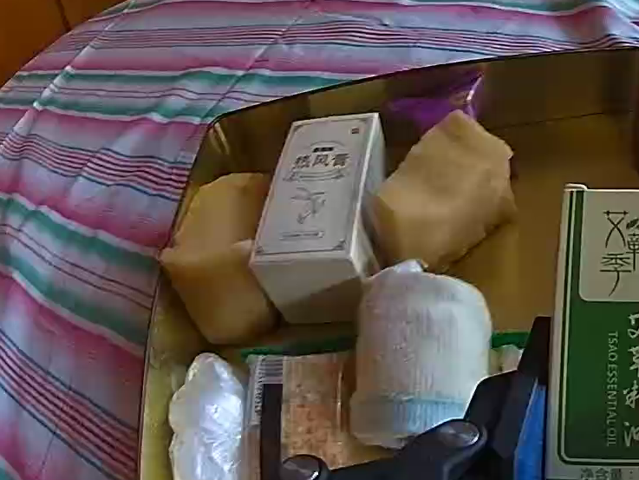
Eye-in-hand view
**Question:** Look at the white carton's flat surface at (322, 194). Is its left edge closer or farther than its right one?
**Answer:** farther

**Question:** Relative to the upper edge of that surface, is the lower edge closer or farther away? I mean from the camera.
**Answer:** closer

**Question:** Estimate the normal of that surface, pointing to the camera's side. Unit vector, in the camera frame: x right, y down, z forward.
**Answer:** (-0.30, -0.62, -0.72)

